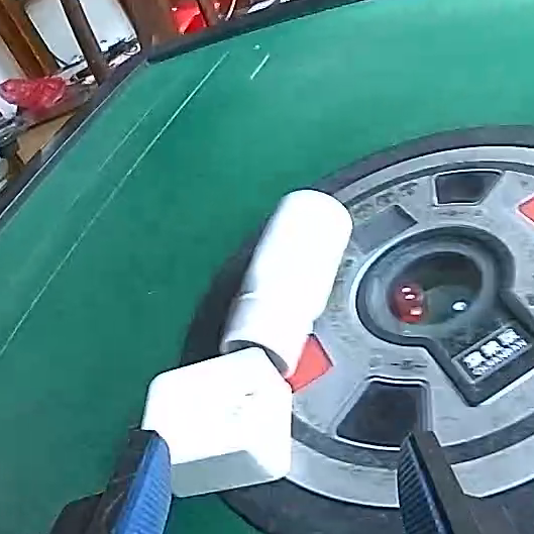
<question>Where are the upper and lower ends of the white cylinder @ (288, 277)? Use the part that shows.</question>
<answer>(323, 192) and (253, 362)</answer>
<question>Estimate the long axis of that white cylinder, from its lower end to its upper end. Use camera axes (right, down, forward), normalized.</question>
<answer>(0.33, -0.74, 0.59)</answer>
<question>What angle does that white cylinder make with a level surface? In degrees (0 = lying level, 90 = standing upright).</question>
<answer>2 degrees</answer>
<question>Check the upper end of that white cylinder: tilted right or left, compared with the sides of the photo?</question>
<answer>right</answer>
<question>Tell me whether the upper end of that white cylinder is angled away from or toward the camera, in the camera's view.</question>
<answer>away from the camera</answer>
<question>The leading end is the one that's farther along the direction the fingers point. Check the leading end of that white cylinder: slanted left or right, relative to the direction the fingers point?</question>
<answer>right</answer>
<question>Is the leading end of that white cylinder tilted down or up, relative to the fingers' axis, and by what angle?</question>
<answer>up by 38 degrees</answer>
